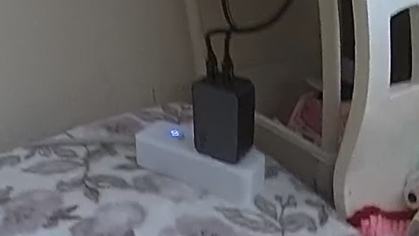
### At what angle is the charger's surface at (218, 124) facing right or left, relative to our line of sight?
Left by 24 degrees.

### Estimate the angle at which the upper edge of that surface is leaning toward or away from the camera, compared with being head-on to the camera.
Toward the camera by 26 degrees.

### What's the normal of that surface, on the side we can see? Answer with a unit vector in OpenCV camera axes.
(-0.39, 0.40, -0.83)

